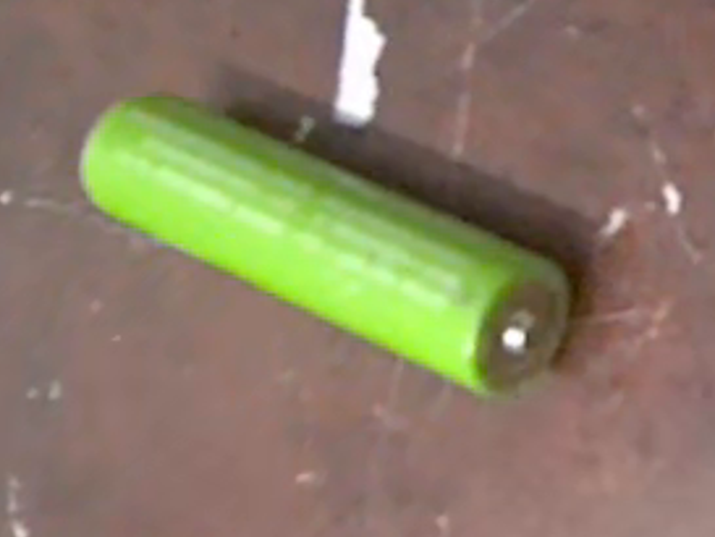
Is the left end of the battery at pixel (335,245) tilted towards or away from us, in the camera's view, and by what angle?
away by 42°
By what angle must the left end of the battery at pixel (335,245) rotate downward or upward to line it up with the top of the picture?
turn it down by 26°
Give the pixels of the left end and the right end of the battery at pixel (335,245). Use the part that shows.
(92,129) and (557,351)
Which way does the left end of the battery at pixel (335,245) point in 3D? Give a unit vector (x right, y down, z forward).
[-0.68, -0.35, 0.65]
